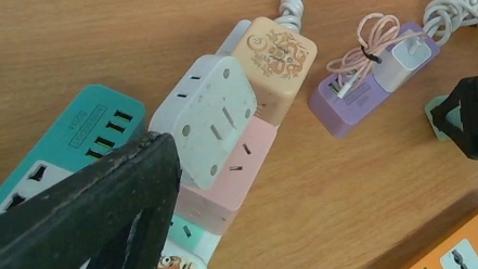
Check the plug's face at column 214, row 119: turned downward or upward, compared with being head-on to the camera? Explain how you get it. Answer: Normal (right, down, forward): x=0.82, y=0.16, z=-0.56
Result: down
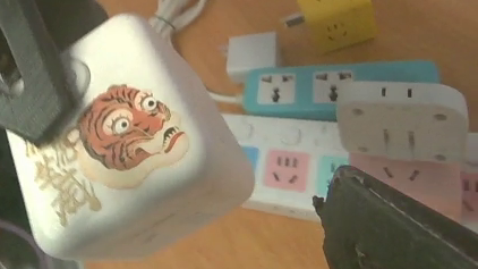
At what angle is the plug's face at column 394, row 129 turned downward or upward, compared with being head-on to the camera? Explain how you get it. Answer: Normal (right, down, forward): x=-0.26, y=0.78, z=-0.57
Result: down by 51 degrees
